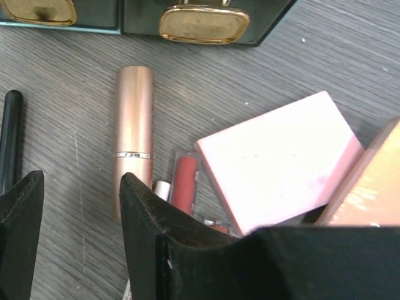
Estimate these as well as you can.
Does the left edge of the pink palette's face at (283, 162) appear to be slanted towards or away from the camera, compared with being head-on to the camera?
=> towards the camera
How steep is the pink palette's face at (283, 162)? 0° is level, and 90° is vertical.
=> 2°
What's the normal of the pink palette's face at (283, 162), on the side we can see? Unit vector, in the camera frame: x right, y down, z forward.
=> (0.22, -0.21, -0.95)
